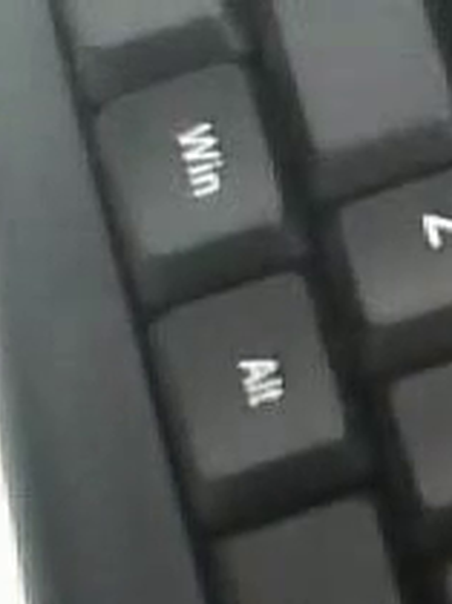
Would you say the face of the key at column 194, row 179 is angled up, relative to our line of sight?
yes
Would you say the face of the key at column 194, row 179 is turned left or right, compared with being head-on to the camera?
left
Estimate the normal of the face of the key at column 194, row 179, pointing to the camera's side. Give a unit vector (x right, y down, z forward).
[-0.46, -0.38, -0.80]
